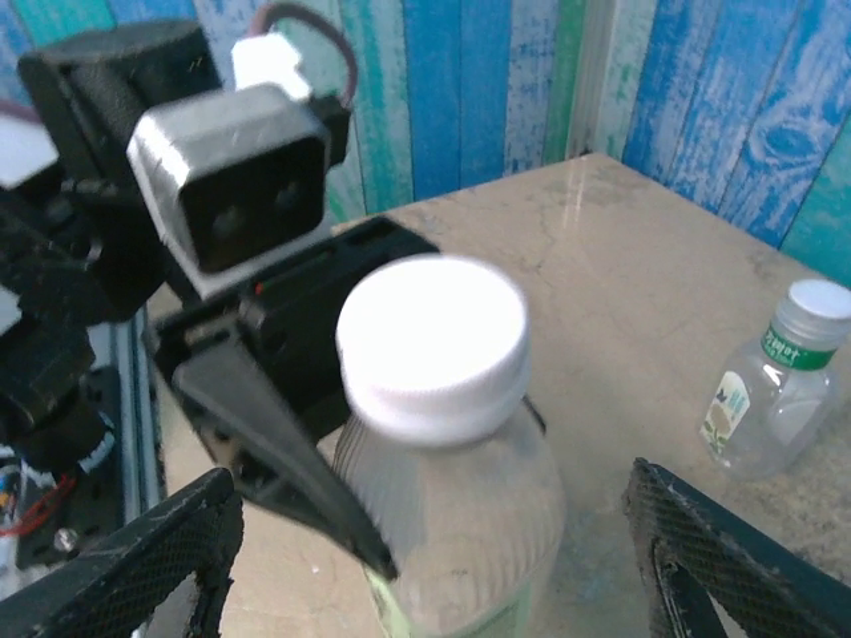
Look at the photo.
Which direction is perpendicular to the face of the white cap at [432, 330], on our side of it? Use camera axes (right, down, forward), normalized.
x=-0.07, y=-0.71, z=-0.71

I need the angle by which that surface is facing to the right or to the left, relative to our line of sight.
4 degrees left.

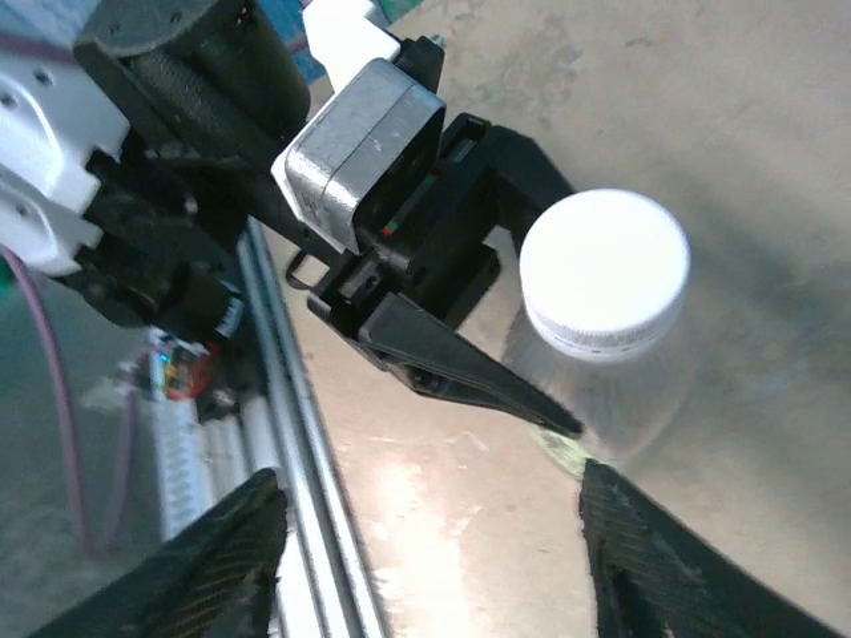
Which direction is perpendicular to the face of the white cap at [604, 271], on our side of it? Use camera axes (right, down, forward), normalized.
x=-0.28, y=-0.37, z=-0.89

